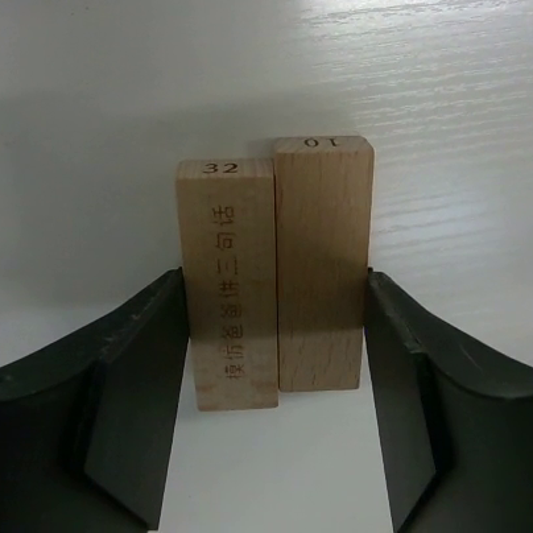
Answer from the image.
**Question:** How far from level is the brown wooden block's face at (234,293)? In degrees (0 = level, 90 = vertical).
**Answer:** 2 degrees.

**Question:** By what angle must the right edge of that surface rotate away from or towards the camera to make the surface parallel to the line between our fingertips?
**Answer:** Turn it 3 degrees towards the camera.

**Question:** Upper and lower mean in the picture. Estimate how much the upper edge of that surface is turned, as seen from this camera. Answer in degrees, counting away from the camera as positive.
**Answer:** -34

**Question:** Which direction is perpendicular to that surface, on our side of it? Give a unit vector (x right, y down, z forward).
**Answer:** [0.01, 0.51, -0.86]

